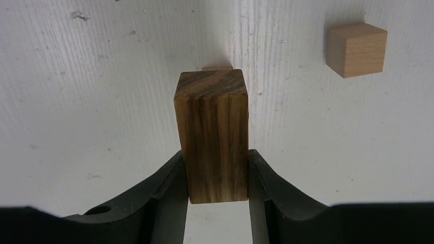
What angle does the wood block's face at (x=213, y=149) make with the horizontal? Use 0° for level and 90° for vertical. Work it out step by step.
Normal (right, down, forward): (0.02, 0.50, -0.86)
Up: (0.07, 0.49, -0.87)
Result: 3 degrees
